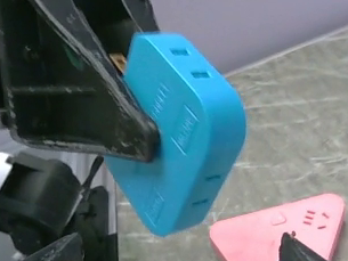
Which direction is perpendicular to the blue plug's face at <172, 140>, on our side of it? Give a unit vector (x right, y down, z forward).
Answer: (-0.79, 0.12, -0.60)
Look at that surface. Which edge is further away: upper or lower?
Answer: The lower edge
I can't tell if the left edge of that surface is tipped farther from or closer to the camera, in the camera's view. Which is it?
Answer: Farther
